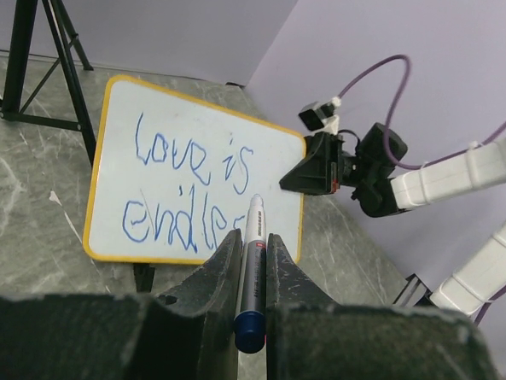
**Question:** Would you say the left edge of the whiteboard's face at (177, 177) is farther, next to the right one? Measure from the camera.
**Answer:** No.

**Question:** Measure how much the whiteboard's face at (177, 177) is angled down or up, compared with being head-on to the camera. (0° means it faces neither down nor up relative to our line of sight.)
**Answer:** 8 deg up.

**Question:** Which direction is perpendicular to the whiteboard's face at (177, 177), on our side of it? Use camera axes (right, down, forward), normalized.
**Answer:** (0.56, -0.09, -0.83)

